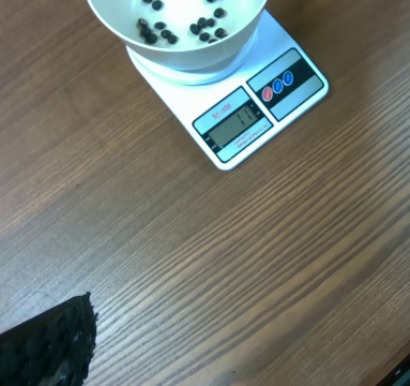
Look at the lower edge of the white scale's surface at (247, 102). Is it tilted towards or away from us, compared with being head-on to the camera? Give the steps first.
Normal (right, down, forward): x=-0.07, y=-0.10, z=-0.99
Result: Towards.
